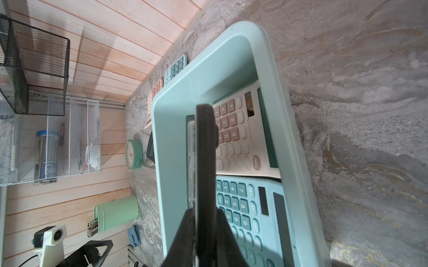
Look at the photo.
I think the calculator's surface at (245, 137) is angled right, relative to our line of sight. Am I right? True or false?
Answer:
False.
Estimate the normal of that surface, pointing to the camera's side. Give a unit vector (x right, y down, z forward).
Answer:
(-0.75, 0.02, -0.66)
